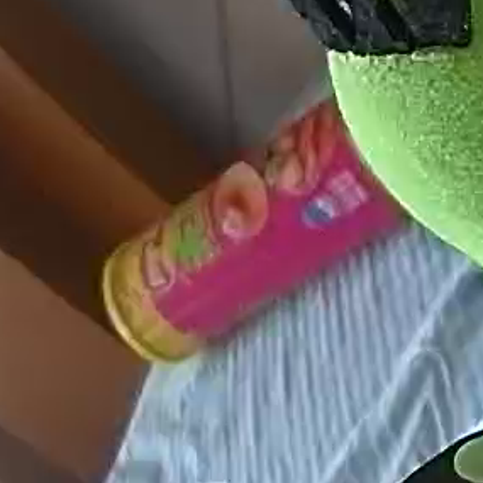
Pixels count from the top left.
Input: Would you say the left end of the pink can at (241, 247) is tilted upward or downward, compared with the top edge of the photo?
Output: Downward
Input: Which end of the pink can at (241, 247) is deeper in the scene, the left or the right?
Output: The left end
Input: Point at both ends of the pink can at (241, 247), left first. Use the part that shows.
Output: (116, 333) and (370, 163)
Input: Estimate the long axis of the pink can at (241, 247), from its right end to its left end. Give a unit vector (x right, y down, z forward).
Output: (-0.64, 0.40, 0.65)
